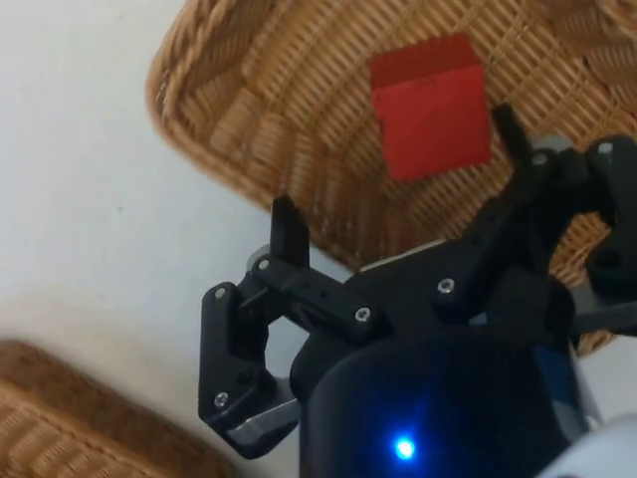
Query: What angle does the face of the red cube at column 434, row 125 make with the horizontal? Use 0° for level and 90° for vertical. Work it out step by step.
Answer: Normal (right, down, forward): [-0.07, 0.56, -0.83]
Up: [-0.09, 0.58, -0.81]
Result: 2°
